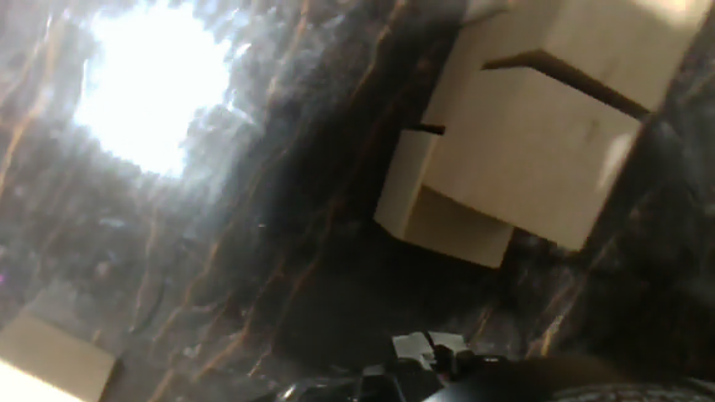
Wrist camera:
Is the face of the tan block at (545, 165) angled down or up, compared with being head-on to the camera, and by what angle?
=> Down by 6°
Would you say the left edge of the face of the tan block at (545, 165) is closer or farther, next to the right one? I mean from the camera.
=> Closer
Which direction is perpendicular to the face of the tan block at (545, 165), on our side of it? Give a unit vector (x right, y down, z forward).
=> [0.13, 0.15, -0.98]
